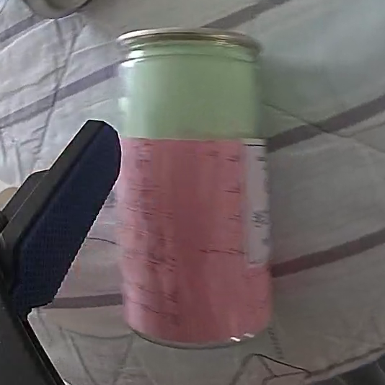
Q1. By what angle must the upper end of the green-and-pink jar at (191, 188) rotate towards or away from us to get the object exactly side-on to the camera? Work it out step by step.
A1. Ends: upper (190, 28); lower (201, 346)
Axis, lower to upper (right, down, forward): [-0.01, -1.00, -0.06]
Result: turn it away from us by 4 degrees

